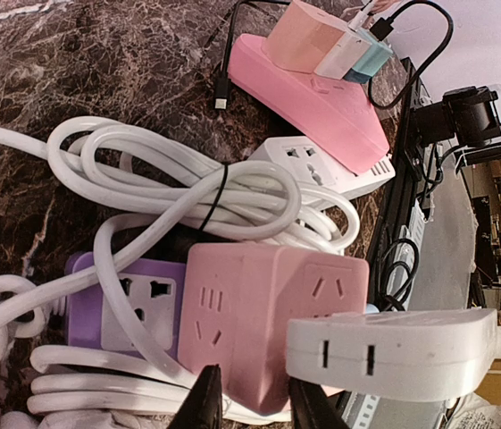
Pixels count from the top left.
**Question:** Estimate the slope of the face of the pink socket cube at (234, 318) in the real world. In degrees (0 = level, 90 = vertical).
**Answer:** 90°

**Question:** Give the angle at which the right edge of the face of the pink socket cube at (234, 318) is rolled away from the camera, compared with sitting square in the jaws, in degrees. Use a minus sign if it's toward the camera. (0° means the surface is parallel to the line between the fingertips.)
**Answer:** -49

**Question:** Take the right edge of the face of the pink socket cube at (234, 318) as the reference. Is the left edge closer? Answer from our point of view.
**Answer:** no

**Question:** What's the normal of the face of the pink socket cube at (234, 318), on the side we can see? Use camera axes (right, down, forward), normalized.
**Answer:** [-0.77, -0.21, -0.60]

